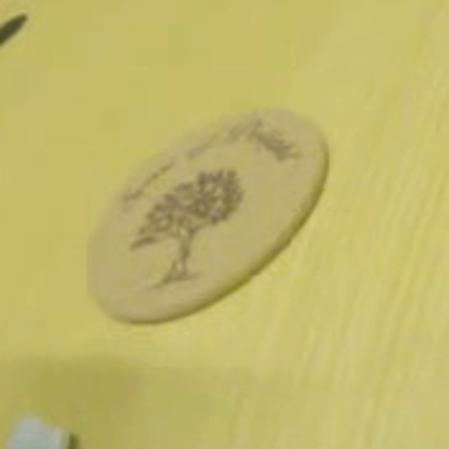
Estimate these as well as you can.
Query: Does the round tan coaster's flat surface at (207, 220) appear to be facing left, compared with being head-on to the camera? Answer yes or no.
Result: yes
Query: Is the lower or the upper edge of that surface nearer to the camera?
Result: the lower edge
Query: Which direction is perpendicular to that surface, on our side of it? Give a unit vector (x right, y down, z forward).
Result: x=-0.50, y=-0.60, z=-0.62
